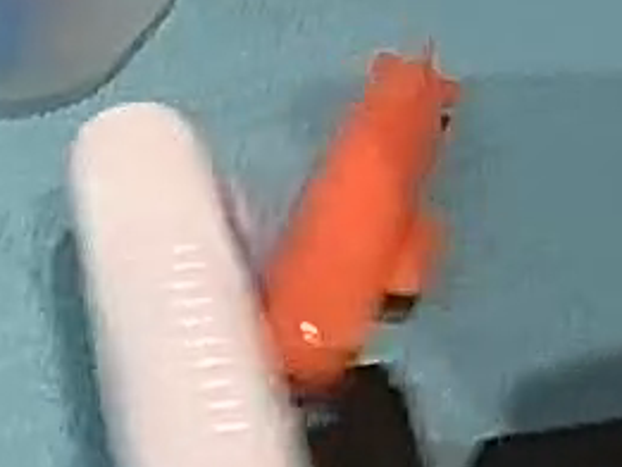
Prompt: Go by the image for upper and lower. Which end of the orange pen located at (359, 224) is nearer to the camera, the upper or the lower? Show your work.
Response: Ends: lower (293, 395); upper (422, 53)
Axis, upper to lower (right, down, forward): (-0.28, 0.66, -0.70)
Result: Lower

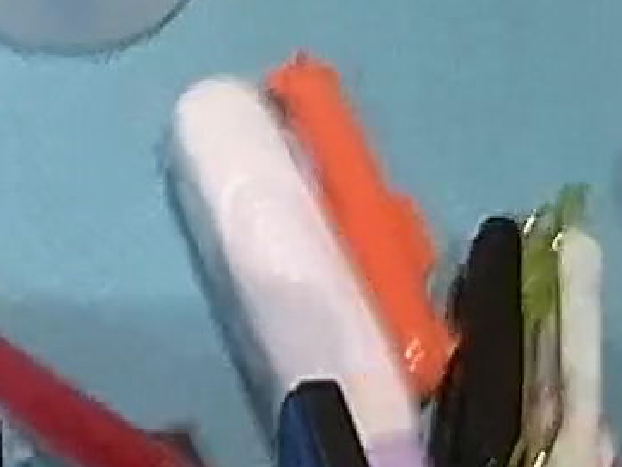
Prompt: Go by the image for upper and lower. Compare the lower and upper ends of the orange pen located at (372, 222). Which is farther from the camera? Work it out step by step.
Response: Ends: upper (295, 55); lower (446, 390)
Axis, lower to upper (right, down, forward): (-0.32, -0.78, 0.54)
Result: Upper

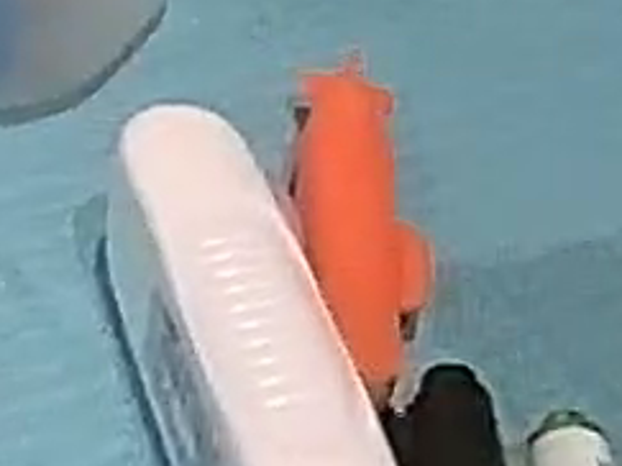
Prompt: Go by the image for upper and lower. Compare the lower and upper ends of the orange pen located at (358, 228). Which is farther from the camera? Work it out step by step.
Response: Ends: upper (325, 59); lower (388, 398)
Axis, lower to upper (right, down, forward): (-0.10, -0.67, 0.74)
Result: Upper

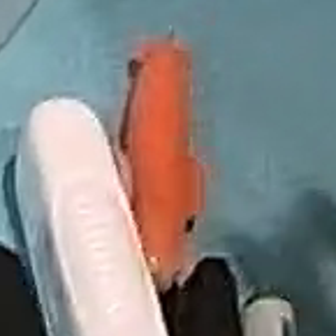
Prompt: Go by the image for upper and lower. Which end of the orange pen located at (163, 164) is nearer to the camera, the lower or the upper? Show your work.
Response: Ends: lower (170, 287); upper (154, 40)
Axis, upper to lower (right, down, forward): (0.06, 0.78, -0.62)
Result: Lower

